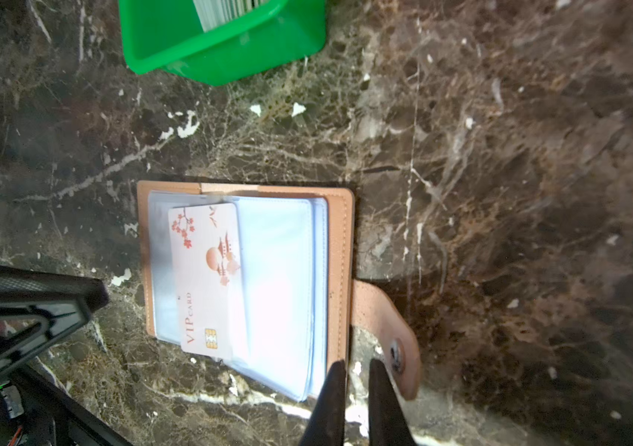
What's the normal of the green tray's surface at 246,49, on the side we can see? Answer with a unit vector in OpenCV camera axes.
(0.17, 0.97, 0.20)
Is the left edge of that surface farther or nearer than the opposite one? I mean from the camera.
Nearer
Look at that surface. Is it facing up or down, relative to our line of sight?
Down
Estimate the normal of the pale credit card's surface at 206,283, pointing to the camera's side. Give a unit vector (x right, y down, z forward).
(-0.51, 0.04, -0.86)
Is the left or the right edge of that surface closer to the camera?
Right
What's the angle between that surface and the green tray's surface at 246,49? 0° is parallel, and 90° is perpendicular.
78 degrees
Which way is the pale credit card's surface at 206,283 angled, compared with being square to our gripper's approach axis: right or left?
Left
